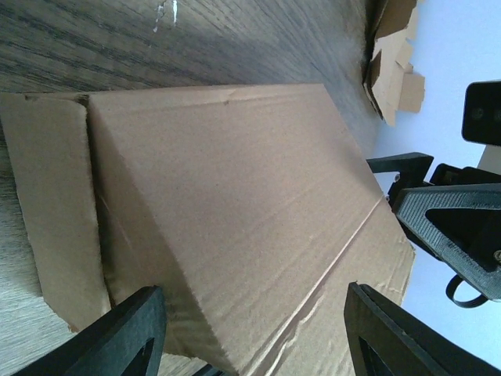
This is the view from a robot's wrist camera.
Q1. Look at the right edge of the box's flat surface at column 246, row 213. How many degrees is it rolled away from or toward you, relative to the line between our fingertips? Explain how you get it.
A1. Normal (right, down, forward): [0.67, -0.38, -0.63]
Line between the fingertips: [1.00, -0.01, -0.02]
Result: Away from me by 44°.

